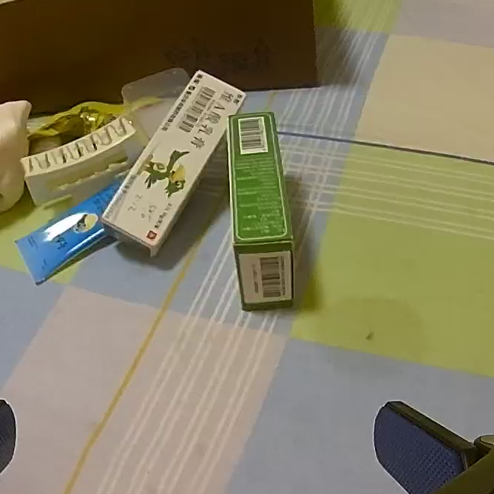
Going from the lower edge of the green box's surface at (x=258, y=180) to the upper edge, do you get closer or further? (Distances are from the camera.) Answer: Further
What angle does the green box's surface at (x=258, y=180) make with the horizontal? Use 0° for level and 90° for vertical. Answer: 2 degrees
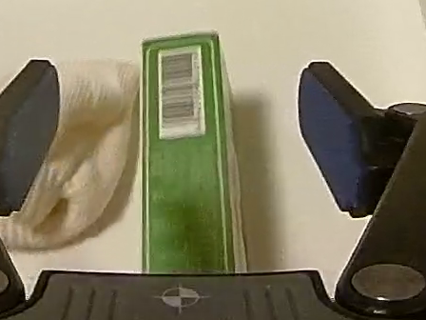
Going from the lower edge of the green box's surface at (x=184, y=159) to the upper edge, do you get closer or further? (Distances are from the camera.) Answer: Further
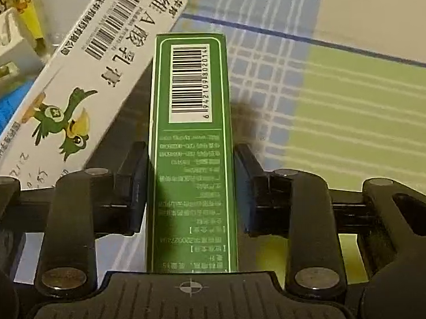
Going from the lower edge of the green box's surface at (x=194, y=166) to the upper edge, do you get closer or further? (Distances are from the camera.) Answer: Further
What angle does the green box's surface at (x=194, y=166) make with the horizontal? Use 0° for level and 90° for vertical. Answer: 2 degrees
